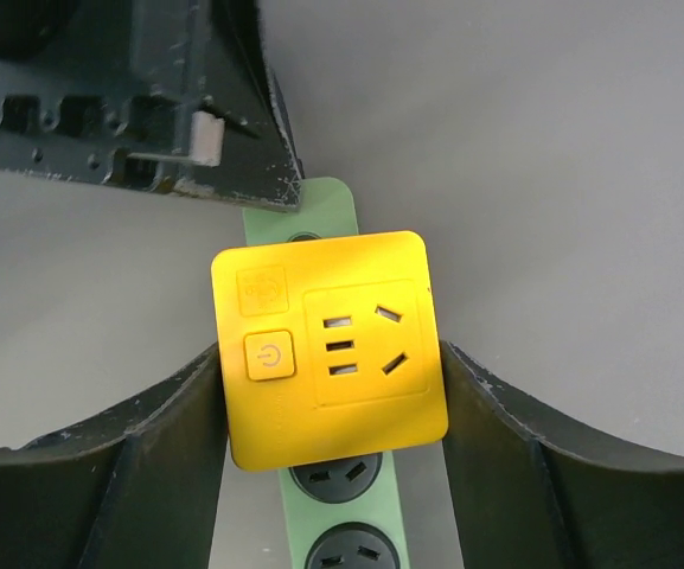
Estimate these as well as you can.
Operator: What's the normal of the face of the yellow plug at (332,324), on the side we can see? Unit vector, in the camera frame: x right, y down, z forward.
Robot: [0.08, -0.09, -0.99]
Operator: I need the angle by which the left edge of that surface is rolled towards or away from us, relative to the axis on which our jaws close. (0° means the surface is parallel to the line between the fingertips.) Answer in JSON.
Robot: {"direction": "towards", "degrees": 4}
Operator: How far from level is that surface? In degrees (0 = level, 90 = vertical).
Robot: 1°
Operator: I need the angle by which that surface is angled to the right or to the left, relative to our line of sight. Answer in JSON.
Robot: {"direction": "right", "degrees": 3}
